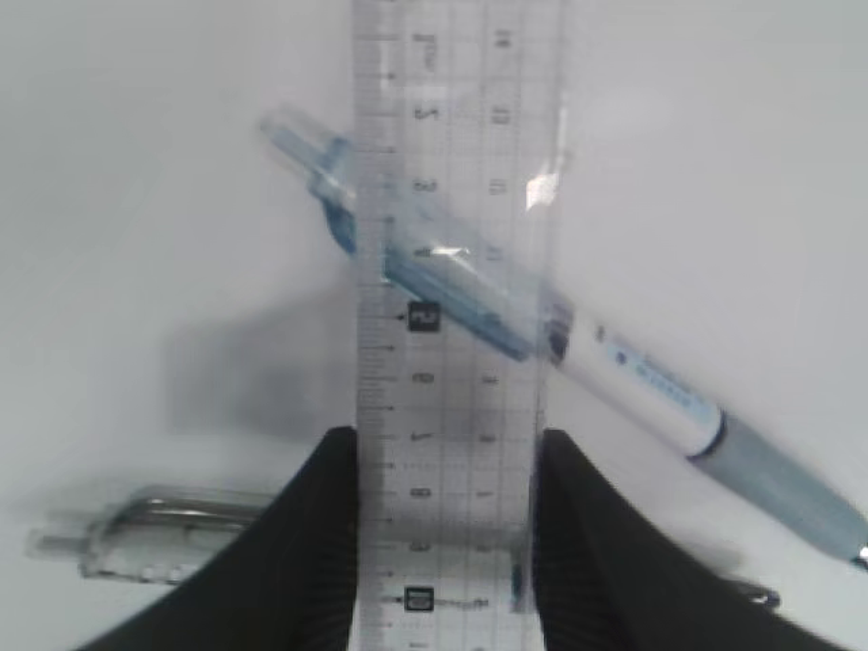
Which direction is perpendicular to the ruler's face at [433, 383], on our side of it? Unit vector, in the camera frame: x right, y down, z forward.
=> [-0.06, 0.26, -0.96]
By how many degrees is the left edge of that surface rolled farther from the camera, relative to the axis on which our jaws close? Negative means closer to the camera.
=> 3
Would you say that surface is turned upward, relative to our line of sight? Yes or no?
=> No
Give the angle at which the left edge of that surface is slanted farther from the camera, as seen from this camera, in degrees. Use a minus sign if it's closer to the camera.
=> 4
